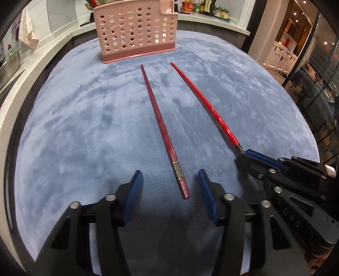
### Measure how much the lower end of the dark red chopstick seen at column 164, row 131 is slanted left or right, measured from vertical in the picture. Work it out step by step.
Ends: lower column 187, row 198; upper column 141, row 64
Result: 19° right

